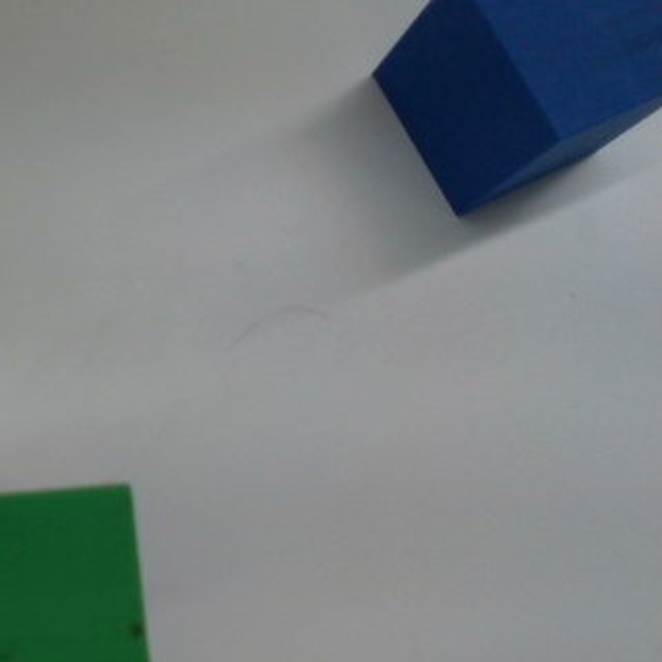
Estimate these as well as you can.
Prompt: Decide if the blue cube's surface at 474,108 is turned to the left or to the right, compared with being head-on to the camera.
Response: To the left.

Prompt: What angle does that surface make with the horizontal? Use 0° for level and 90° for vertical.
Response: 77 degrees.

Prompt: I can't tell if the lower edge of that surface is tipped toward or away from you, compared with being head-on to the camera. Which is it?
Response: Away from me.

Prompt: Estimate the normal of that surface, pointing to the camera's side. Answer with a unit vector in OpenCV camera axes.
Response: [-0.74, 0.40, -0.54]

